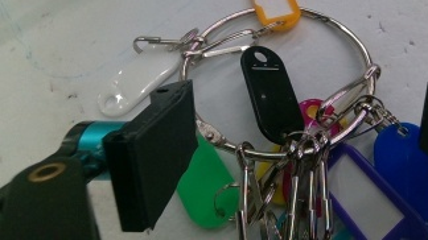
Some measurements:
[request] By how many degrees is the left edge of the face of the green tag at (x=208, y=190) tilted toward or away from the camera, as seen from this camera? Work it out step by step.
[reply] Normal (right, down, forward): [-0.34, -0.32, -0.89]
Result: 21 deg away from the camera
